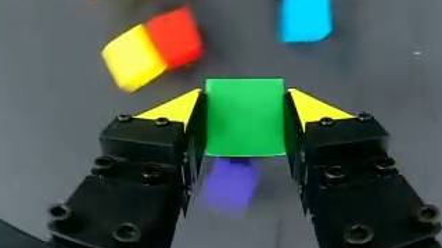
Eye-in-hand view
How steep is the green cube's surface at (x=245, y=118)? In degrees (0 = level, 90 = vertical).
2 degrees
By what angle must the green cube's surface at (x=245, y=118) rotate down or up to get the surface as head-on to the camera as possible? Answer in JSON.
{"turn": "down", "degrees": 1}
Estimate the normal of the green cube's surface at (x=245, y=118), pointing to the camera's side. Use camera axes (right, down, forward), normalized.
(-0.09, 0.00, -1.00)
